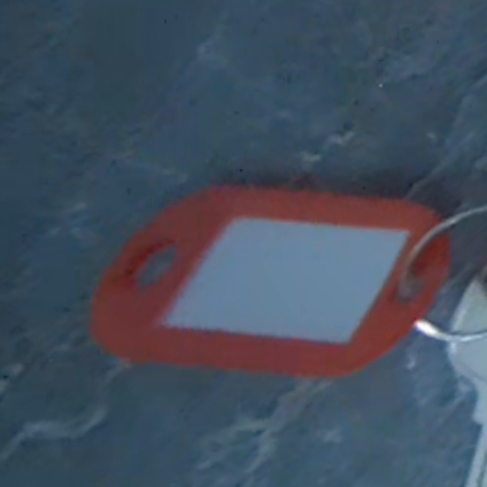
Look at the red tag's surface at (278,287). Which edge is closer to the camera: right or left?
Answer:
right
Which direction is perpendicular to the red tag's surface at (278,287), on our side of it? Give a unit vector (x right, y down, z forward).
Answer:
x=-0.66, y=-0.30, z=-0.69
